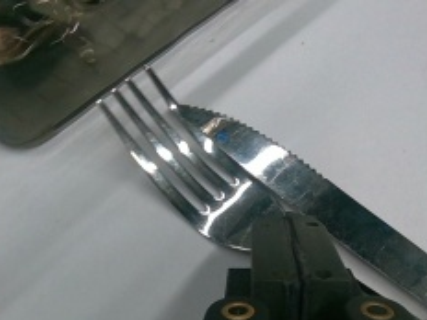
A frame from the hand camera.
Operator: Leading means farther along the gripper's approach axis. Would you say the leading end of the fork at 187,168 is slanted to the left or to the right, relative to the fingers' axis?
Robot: left
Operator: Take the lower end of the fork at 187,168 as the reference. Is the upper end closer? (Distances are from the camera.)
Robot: no
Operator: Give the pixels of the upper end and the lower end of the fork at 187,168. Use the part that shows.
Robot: 110,90 and 258,239
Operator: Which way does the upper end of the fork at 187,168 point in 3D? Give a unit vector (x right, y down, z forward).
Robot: [-0.64, -0.62, 0.45]
